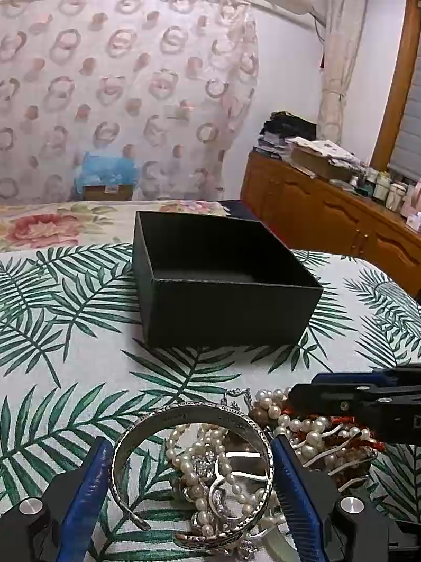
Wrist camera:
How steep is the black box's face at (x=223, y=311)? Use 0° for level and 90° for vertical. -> 89°.
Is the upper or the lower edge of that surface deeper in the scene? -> Lower.
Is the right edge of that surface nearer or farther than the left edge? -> Farther.
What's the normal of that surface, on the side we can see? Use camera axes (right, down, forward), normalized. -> [0.26, 0.55, -0.80]
